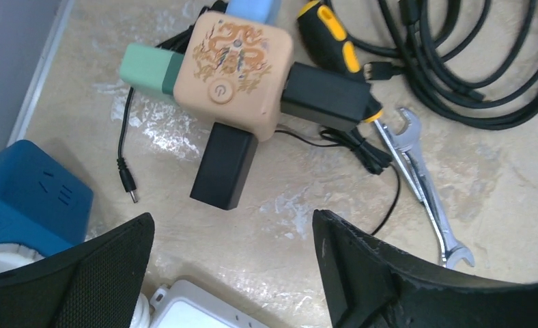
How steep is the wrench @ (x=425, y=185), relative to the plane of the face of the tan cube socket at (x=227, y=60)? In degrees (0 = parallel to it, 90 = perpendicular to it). 13 degrees
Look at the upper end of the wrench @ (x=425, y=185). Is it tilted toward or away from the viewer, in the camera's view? Toward
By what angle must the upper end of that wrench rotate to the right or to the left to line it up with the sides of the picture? Turn it 21 degrees right
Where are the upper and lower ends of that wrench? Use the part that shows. (x=396, y=110) and (x=457, y=268)
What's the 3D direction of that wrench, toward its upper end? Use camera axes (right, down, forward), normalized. [-0.43, -0.89, -0.17]
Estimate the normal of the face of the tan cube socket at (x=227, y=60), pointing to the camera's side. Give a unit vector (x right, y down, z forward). [-0.06, -0.03, -1.00]
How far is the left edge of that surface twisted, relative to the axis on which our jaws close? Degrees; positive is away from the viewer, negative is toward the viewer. 7
